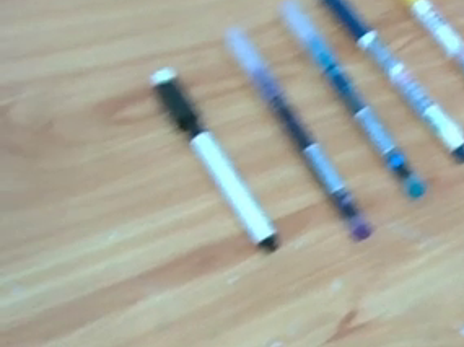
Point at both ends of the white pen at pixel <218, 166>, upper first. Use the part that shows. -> <155, 71> and <274, 249>
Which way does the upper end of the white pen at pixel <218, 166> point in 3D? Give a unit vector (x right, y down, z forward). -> x=-0.46, y=-0.76, z=0.46
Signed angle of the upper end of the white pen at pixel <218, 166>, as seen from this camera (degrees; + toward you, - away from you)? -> -29
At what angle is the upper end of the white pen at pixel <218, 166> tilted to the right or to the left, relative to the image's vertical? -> 34° to the left.
